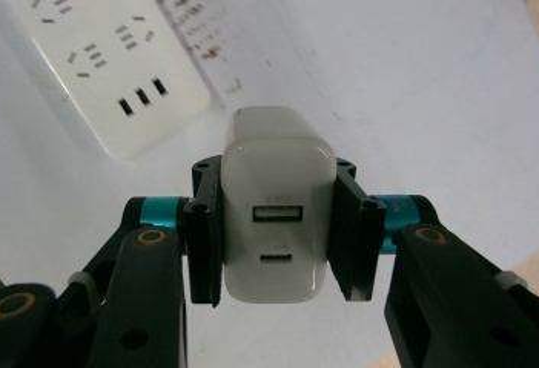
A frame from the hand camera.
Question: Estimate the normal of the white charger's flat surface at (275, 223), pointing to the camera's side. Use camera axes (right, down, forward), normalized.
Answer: x=0.11, y=0.30, z=-0.95

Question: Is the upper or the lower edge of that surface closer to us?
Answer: upper

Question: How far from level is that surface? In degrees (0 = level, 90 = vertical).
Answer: 14°

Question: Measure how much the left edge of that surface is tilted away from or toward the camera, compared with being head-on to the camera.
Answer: toward by 8°

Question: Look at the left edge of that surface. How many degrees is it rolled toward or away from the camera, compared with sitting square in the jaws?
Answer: toward by 1°

